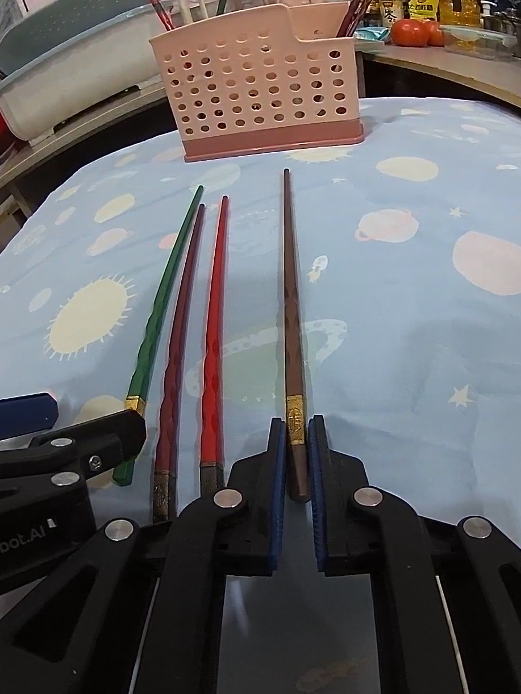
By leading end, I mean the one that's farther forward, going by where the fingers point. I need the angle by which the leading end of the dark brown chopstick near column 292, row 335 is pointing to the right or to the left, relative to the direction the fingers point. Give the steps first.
Ends: upper column 286, row 169; lower column 299, row 502
Axis, lower to upper (right, down, forward): (0.03, -0.79, 0.62)
Fingers: (0.10, -0.27, 0.96)
Result: Left by 3°.
